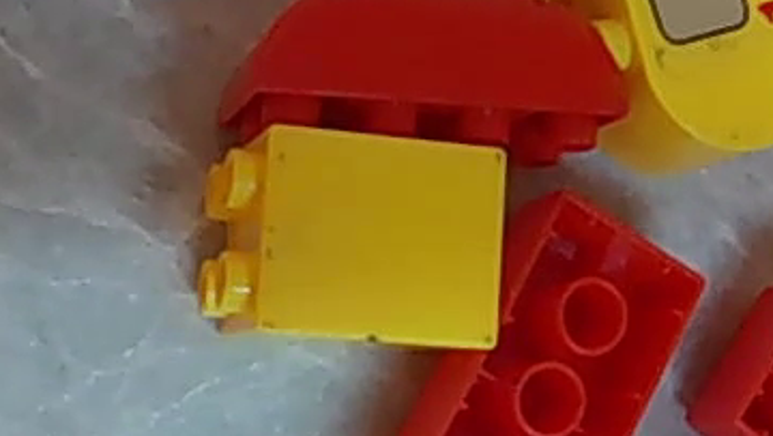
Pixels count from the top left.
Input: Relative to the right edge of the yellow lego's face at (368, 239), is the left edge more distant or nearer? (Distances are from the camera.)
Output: Nearer.
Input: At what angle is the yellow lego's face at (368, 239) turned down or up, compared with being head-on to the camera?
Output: Up by 5 degrees.
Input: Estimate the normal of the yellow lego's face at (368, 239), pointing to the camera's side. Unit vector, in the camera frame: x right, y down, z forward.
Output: [0.28, -0.10, -0.96]
